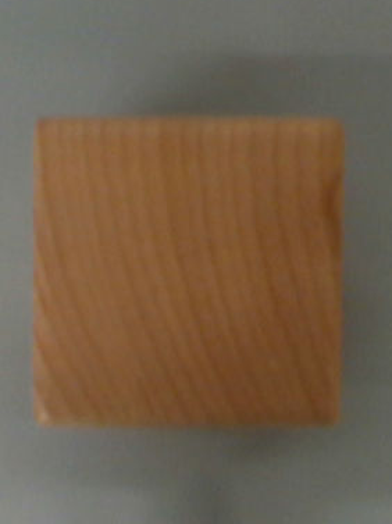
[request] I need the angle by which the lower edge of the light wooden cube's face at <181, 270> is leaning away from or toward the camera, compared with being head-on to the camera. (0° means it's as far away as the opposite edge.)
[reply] 0 degrees
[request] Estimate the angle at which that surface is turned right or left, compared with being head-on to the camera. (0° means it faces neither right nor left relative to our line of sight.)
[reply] right by 2 degrees
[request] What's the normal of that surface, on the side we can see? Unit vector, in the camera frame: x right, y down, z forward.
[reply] x=0.04, y=-0.02, z=-1.00
